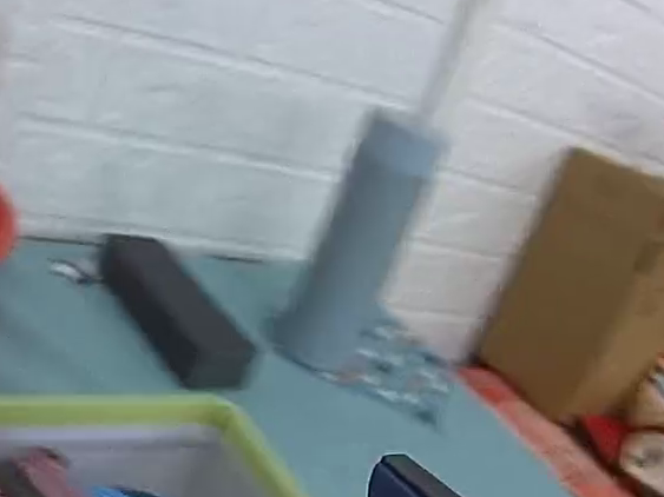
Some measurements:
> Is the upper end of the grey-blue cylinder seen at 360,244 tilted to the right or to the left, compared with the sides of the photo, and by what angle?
23 deg right.
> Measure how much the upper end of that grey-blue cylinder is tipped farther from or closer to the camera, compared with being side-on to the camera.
17 deg closer.
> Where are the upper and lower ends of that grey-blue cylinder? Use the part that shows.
411,121 and 306,365
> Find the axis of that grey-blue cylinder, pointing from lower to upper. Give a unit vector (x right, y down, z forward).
x=0.37, y=-0.88, z=-0.31
